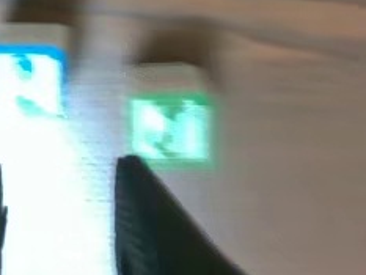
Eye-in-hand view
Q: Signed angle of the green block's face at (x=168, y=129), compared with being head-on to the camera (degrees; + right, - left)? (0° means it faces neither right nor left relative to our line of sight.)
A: 3
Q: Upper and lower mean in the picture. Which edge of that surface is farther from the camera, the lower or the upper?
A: the lower edge
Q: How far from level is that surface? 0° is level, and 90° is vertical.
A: 2°
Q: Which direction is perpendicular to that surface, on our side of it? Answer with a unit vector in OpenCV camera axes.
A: (0.08, 0.46, -0.89)
